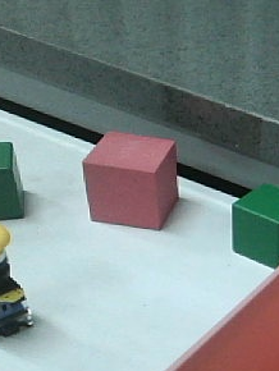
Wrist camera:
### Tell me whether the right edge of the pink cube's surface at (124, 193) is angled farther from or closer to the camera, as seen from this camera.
Closer.

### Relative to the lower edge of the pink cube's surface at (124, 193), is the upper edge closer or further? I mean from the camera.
Closer.

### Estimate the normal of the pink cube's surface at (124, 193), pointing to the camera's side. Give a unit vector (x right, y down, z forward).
[-0.32, 0.49, -0.81]

